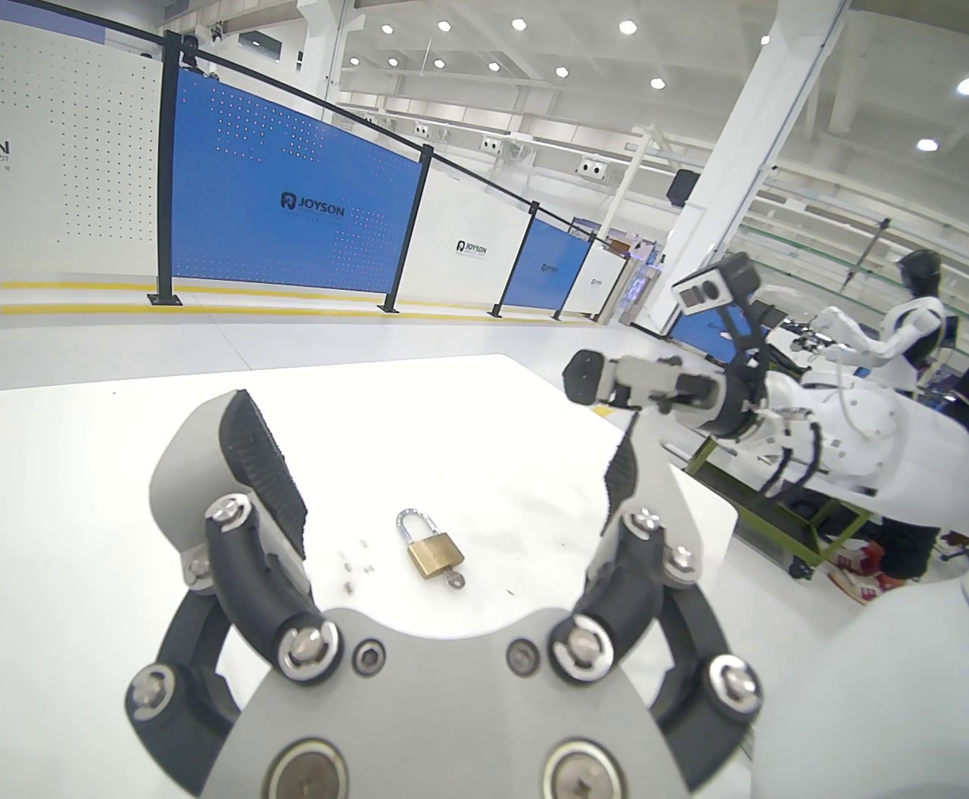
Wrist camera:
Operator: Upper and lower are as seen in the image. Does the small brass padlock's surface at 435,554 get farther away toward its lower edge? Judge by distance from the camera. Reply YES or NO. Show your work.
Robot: Normal (right, down, forward): [0.25, -0.86, -0.44]
Result: NO
